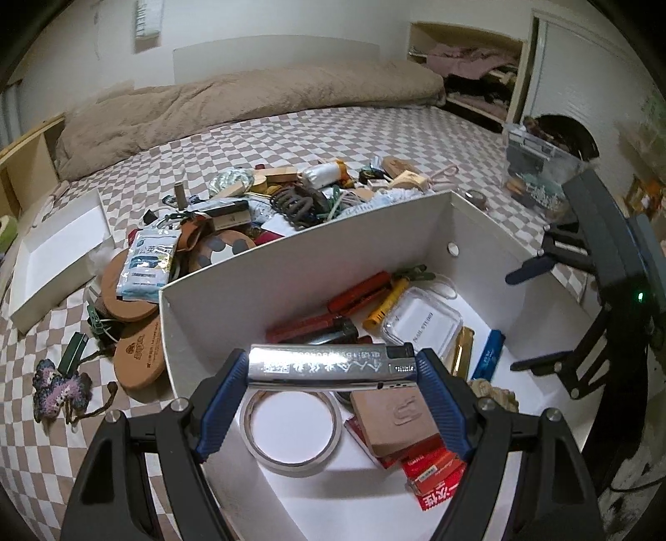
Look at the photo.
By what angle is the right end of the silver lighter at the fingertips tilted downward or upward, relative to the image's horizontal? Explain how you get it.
Ends: right (417, 364); left (246, 366)
Result: upward by 1 degree
